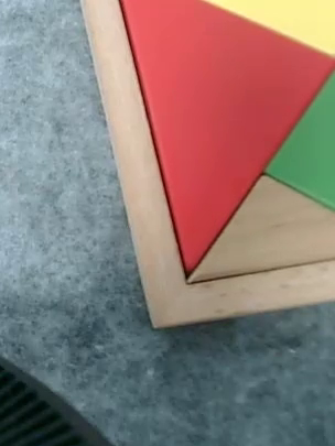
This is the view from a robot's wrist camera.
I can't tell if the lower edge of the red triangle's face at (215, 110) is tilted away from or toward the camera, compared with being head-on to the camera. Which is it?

toward

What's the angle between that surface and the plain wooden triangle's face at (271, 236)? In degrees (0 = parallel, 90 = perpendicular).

3°

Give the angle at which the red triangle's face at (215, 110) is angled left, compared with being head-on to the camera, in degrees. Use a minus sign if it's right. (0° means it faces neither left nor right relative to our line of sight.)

-6

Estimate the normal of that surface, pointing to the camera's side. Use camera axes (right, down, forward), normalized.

x=0.04, y=-0.25, z=-0.97

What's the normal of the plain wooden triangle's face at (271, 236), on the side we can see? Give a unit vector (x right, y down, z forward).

x=0.08, y=-0.21, z=-0.97

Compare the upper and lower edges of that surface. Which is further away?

upper

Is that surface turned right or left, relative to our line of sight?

right

